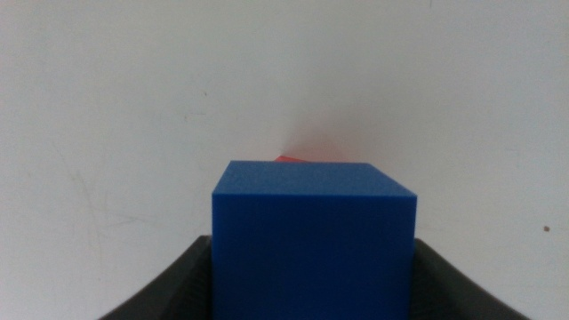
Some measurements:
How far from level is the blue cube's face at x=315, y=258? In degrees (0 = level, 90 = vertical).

6 degrees

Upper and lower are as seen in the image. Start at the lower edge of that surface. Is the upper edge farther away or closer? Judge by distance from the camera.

closer

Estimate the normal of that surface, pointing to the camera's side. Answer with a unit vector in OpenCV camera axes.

[0.04, 0.11, -0.99]

